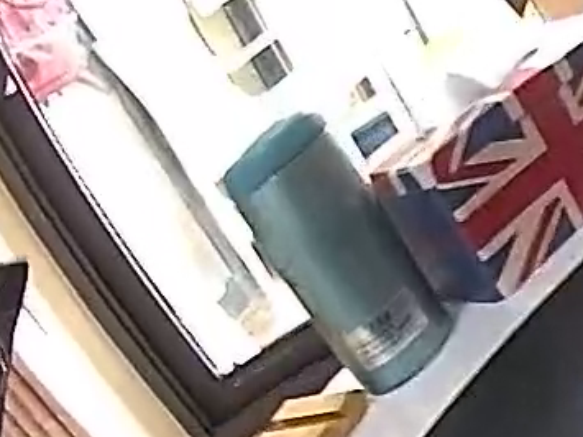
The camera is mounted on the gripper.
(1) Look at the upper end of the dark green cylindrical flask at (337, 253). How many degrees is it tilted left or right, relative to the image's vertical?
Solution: 32 degrees left.
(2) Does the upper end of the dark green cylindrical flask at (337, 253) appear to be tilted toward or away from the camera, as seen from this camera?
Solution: Toward.
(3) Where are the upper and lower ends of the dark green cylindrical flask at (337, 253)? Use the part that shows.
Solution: (264, 131) and (417, 373)
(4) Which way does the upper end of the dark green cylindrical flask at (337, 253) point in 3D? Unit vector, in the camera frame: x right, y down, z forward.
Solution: x=-0.58, y=-0.80, z=-0.15
